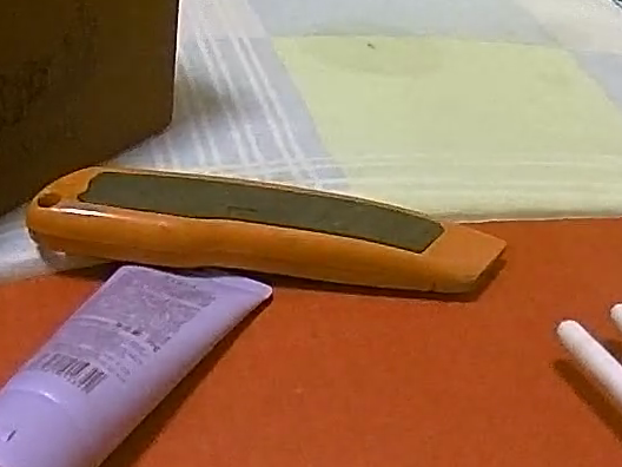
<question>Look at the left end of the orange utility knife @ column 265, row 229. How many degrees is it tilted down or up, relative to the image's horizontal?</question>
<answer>up by 7°</answer>
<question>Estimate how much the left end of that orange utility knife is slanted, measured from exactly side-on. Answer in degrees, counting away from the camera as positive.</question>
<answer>-5</answer>
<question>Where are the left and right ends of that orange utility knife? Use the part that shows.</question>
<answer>column 28, row 209 and column 500, row 268</answer>
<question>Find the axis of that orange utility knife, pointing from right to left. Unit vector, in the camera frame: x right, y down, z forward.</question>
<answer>x=-0.98, y=-0.14, z=-0.14</answer>
